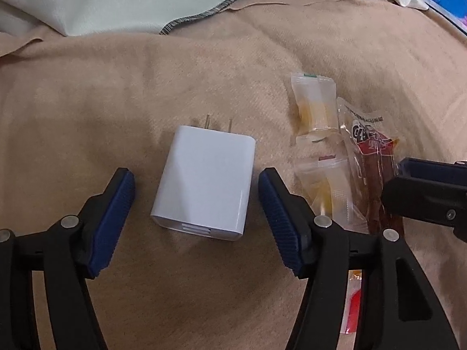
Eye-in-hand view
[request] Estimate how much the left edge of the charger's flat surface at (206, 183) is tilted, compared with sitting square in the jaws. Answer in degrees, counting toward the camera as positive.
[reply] -2
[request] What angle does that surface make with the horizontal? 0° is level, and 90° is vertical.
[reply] 2 deg
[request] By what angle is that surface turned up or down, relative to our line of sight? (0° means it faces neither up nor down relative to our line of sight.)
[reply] up by 17 deg
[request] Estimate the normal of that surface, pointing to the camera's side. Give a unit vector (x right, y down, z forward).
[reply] [0.11, -0.33, -0.94]
